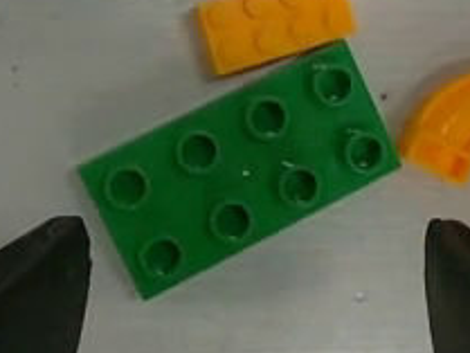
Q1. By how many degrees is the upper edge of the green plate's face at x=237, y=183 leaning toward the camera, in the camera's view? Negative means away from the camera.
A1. 6

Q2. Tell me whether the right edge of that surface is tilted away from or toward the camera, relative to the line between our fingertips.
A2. Away.

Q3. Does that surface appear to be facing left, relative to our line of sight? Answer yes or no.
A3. No.

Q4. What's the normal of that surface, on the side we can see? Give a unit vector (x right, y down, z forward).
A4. (0.15, 0.09, -0.98)

